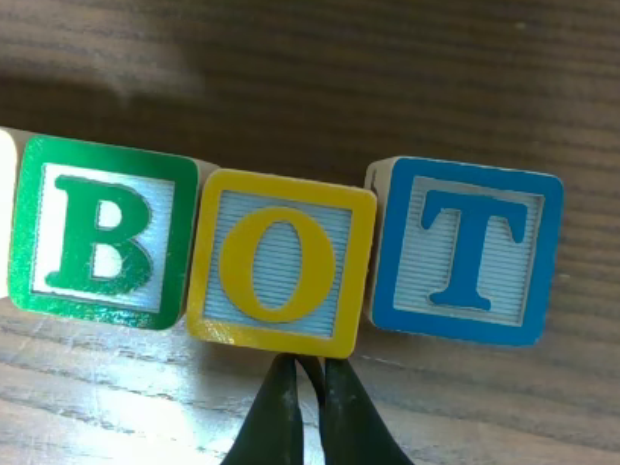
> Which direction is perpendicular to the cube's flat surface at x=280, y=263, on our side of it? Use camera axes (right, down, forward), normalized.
[0.04, 0.08, -1.00]
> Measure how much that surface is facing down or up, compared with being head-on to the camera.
down by 8 deg
